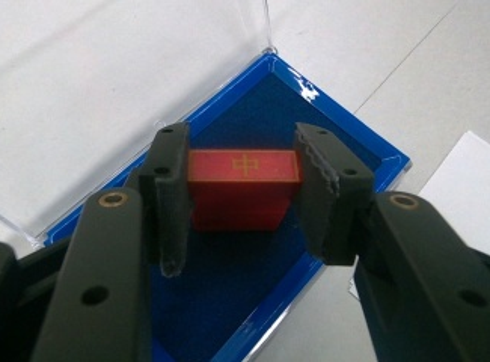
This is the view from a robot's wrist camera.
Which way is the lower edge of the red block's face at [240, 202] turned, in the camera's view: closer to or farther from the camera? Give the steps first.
Normal (right, down, forward): [0.09, 0.79, -0.61]
Result: farther
